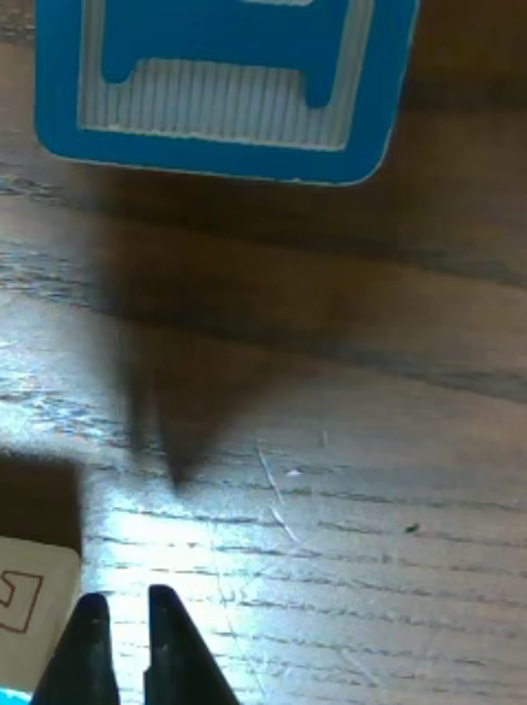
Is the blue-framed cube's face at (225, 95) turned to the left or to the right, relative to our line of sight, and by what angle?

1° right.

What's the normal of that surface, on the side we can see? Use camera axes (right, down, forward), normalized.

x=0.07, y=0.37, z=-0.93

